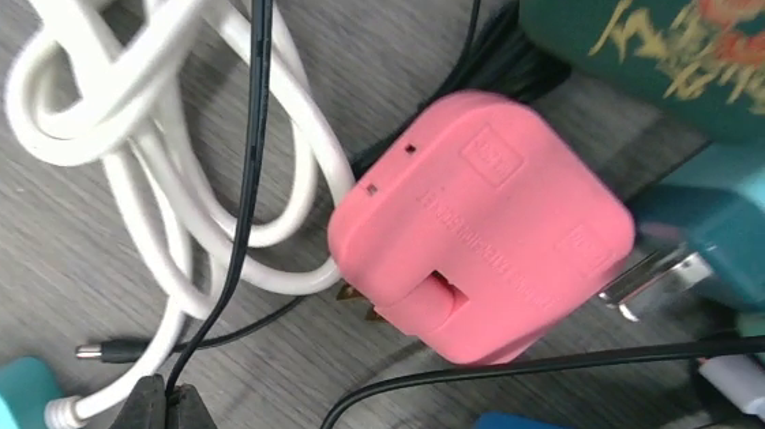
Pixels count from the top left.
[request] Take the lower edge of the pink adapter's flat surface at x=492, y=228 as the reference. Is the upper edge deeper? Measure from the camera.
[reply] no
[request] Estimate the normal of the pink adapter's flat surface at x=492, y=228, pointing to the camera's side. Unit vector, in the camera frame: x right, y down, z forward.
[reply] [0.27, 0.35, -0.90]
